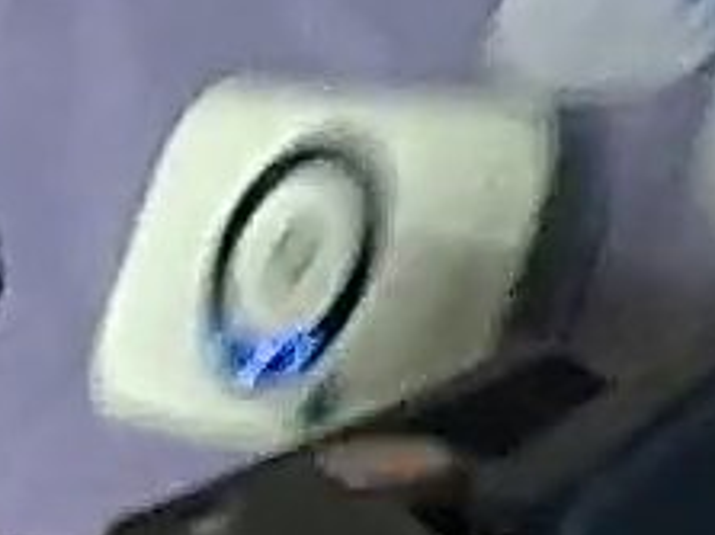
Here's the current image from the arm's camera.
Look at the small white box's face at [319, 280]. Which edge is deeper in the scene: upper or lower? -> the upper edge
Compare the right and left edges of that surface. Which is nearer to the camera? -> the right edge
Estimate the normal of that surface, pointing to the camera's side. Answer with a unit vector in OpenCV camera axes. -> x=-0.69, y=-0.38, z=-0.61
